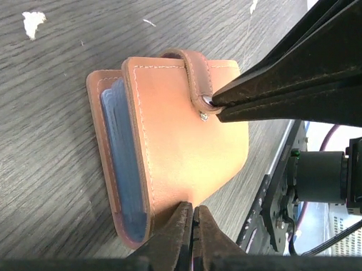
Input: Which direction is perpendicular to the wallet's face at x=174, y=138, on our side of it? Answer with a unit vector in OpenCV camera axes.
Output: x=0.81, y=-0.03, z=-0.58
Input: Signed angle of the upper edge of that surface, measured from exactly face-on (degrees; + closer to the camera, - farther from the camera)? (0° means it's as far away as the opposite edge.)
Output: -3
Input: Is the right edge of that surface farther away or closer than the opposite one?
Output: farther away
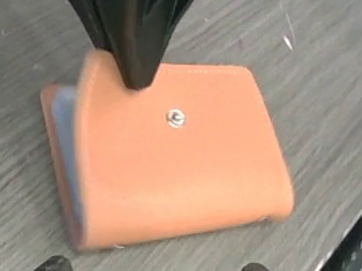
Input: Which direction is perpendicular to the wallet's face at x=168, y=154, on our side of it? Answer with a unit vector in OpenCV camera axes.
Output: x=0.47, y=-0.42, z=-0.78
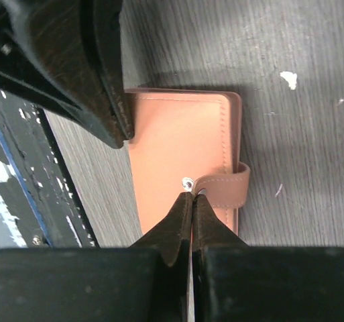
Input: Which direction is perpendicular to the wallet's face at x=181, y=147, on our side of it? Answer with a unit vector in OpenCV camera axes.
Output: x=-0.53, y=0.38, z=-0.76
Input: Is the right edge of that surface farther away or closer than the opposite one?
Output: closer
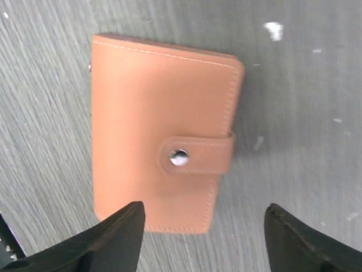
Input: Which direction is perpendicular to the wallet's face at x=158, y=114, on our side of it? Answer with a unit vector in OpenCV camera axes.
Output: x=0.04, y=0.32, z=-0.95
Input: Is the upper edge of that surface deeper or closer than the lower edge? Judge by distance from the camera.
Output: closer
